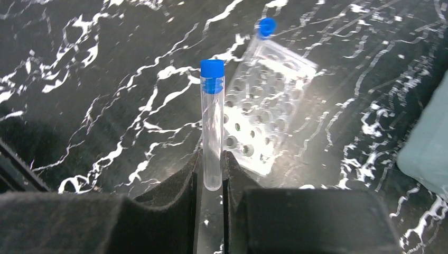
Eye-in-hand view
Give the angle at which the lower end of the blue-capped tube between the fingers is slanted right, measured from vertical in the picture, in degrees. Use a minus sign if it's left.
-1

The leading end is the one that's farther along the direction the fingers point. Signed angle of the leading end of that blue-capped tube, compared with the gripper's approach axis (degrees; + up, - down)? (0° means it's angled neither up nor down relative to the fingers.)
70

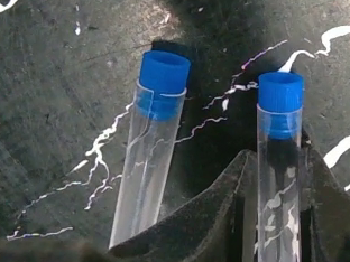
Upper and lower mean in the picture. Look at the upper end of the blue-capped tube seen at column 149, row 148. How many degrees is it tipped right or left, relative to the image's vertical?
right by 11 degrees

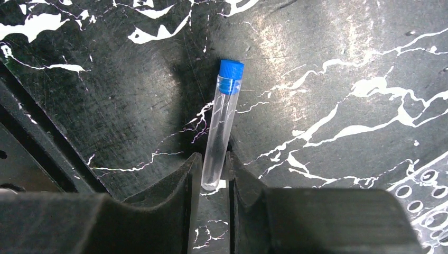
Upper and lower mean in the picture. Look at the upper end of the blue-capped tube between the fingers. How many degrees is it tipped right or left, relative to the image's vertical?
right by 11 degrees

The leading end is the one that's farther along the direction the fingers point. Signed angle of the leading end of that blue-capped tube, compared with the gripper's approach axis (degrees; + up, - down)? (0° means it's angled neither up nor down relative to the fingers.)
64

